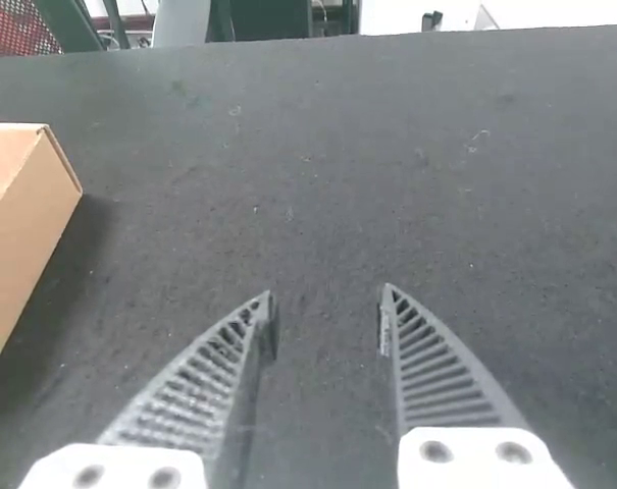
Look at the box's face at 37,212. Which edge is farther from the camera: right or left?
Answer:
Right.
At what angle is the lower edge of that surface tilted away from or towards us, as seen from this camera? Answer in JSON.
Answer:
{"direction": "towards", "degrees": 2}
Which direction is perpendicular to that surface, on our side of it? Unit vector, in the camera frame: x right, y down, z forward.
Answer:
x=1.00, y=0.00, z=-0.04
